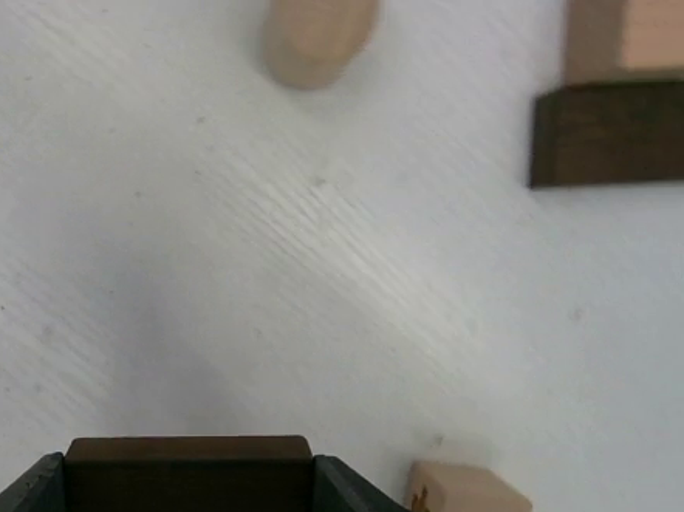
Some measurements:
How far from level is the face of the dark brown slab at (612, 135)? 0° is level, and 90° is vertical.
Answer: 3°
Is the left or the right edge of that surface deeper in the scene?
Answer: right
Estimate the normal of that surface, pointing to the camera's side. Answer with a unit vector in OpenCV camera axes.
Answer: x=0.21, y=0.04, z=-0.98
